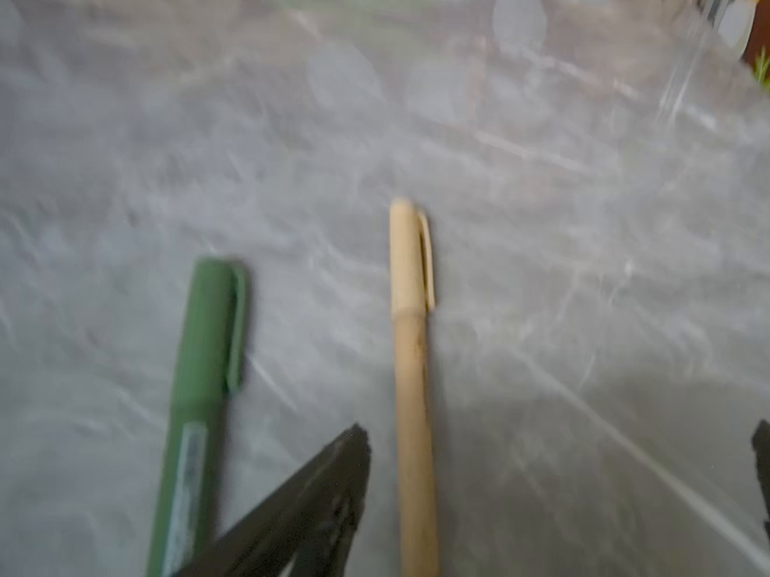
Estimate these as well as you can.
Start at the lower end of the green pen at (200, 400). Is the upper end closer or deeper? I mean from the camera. Deeper.
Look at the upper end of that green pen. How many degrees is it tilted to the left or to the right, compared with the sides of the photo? 9 degrees right.
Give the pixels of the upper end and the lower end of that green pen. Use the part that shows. (223, 259) and (172, 575)
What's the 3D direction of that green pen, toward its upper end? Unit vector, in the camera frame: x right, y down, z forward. (-0.11, -0.83, 0.54)
